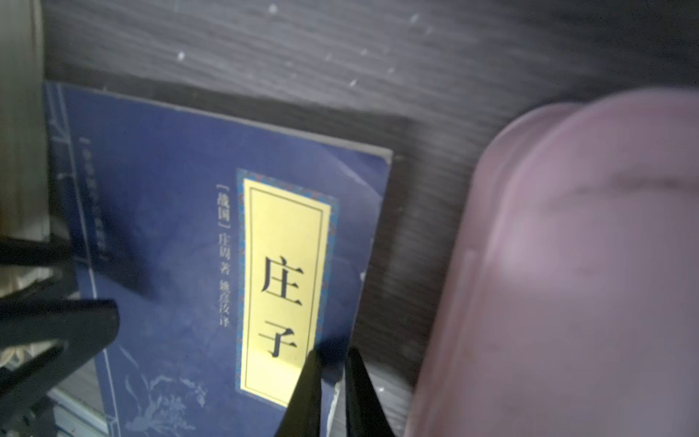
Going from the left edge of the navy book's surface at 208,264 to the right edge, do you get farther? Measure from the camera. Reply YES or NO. NO
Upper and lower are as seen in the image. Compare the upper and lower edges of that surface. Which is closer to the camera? the upper edge
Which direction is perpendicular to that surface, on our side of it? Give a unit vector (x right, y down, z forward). [-0.18, 0.29, -0.94]
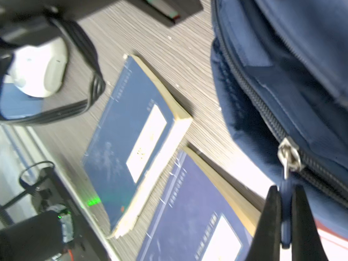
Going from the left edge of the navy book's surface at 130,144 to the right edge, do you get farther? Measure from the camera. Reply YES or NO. NO
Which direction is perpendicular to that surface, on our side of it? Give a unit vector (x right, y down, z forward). [-0.81, 0.09, -0.57]
